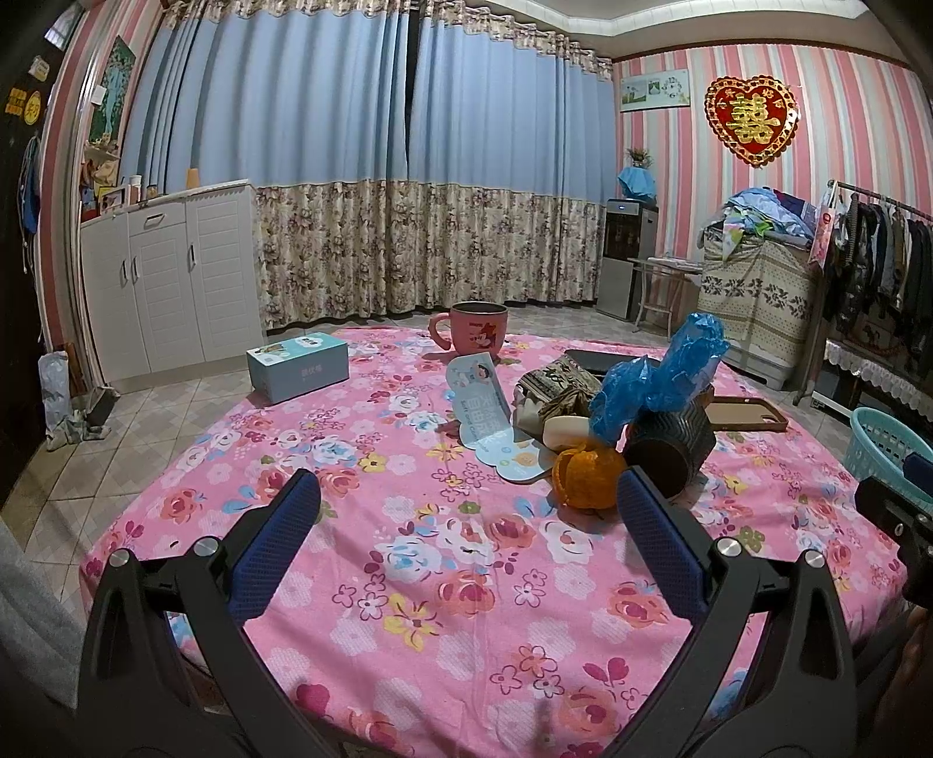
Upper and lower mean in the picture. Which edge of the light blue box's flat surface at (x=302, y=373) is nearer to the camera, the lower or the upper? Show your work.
Normal (right, down, forward): (0.77, 0.23, -0.60)
Result: upper
